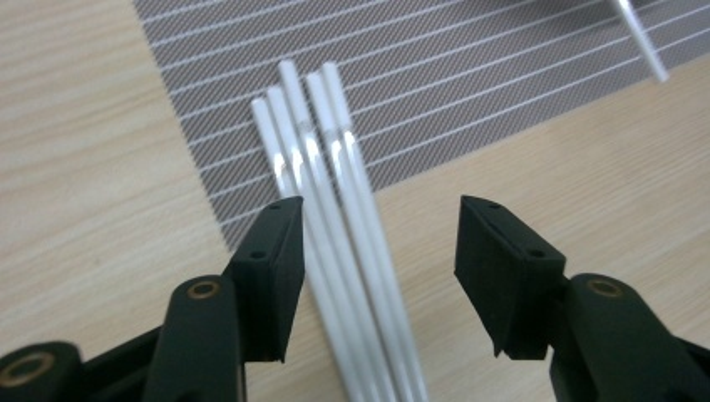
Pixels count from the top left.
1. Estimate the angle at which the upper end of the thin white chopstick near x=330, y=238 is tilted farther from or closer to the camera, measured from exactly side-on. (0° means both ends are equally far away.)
2° farther from the camera
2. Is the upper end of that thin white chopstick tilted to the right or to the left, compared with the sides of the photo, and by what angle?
21° to the left
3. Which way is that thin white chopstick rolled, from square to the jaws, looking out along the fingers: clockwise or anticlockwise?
anticlockwise
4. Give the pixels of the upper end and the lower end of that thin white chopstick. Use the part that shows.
x=272, y=87 and x=391, y=398
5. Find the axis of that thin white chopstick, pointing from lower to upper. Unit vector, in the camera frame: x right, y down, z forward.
(-0.37, -0.93, 0.10)
